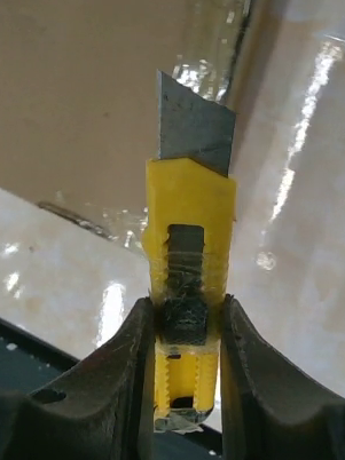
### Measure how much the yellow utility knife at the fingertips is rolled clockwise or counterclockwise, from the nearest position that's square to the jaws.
2 degrees clockwise

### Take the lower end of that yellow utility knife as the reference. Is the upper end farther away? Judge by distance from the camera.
no

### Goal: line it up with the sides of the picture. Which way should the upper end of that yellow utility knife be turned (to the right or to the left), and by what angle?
turn it 2 degrees to the left

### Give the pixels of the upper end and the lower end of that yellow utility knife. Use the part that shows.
<195, 74> and <182, 431>

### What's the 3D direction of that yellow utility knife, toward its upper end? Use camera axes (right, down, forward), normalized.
x=0.01, y=-0.80, z=-0.60

